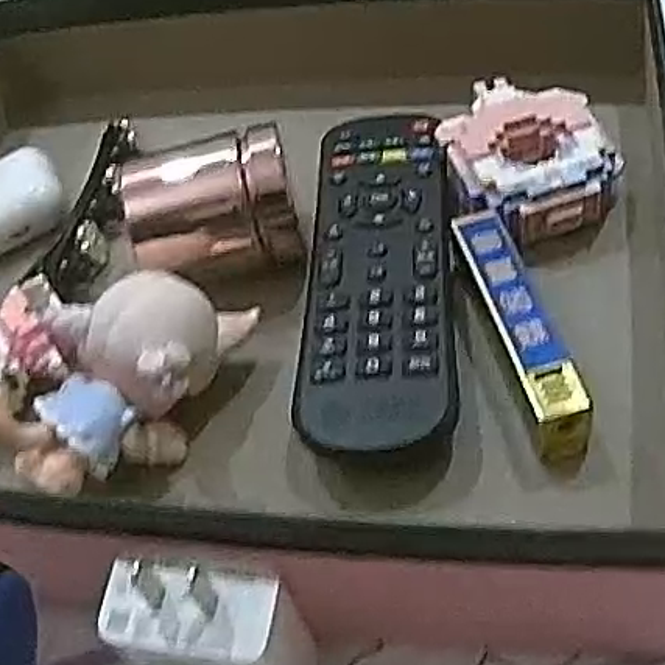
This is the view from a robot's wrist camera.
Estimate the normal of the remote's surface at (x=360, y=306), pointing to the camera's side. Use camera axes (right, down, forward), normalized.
x=-0.19, y=-0.67, z=-0.72
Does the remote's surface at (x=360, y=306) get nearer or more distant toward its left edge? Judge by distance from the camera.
more distant
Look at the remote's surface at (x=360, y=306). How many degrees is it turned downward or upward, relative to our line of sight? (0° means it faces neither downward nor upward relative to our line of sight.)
44° upward
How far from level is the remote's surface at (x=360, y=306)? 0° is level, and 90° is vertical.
3°
